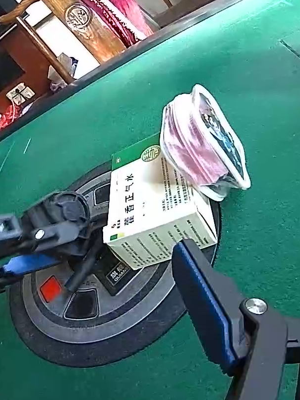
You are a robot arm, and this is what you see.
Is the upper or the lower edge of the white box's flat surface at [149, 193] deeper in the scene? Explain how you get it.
Normal (right, down, forward): [-0.44, -0.56, -0.70]
Result: upper
